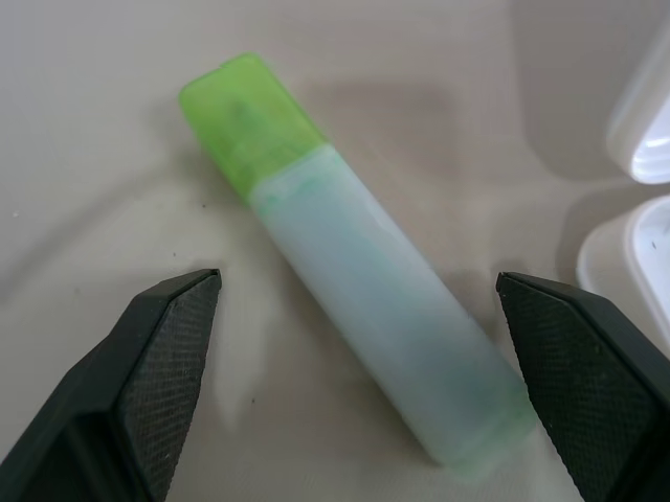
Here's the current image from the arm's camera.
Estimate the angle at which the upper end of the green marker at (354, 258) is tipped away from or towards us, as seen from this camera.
away from us by 13 degrees
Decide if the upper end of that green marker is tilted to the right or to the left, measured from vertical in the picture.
to the left
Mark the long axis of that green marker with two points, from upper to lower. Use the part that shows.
(208, 68) and (505, 456)
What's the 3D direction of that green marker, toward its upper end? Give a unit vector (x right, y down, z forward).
[-0.59, -0.78, 0.21]
